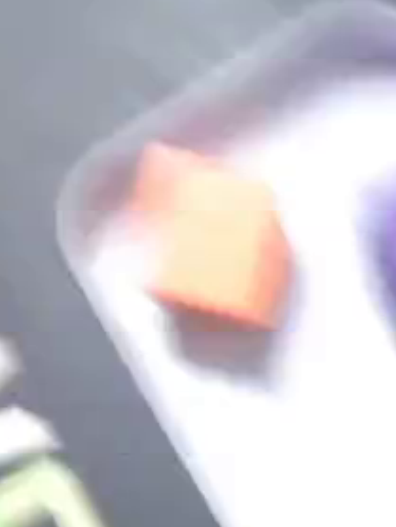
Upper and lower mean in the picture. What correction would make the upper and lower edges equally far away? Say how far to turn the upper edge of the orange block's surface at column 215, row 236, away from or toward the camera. Turn it 13° toward the camera.
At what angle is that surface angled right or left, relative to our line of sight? 3° left.
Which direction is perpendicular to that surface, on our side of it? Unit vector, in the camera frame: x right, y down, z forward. [-0.08, -0.19, -0.98]
